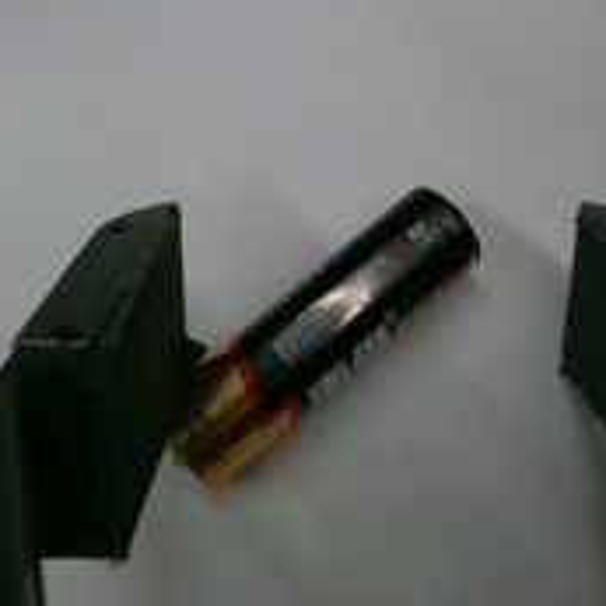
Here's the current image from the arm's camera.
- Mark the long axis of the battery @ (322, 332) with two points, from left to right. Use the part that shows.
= (178, 459) and (459, 210)
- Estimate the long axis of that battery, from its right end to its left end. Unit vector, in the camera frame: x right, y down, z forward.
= (-0.75, 0.65, -0.08)
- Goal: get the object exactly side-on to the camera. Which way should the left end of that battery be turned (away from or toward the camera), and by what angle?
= turn it 4° away from the camera
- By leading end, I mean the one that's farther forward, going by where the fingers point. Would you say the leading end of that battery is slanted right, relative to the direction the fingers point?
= yes
